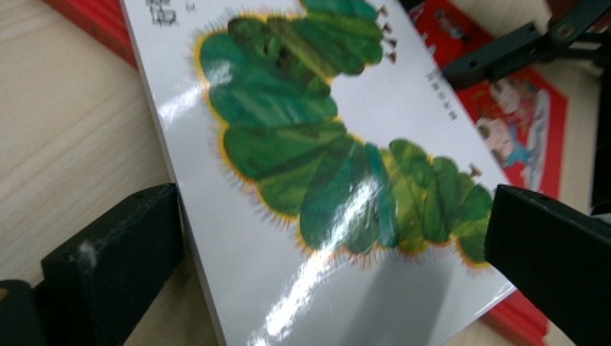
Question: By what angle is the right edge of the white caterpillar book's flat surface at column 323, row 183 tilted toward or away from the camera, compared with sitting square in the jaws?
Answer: 20° away from the camera

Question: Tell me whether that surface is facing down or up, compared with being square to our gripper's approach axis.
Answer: up

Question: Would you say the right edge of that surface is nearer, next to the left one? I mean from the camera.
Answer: nope

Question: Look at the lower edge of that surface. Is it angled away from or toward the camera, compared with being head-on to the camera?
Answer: toward the camera

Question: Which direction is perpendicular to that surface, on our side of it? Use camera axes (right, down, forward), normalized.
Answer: (0.34, -0.38, -0.86)

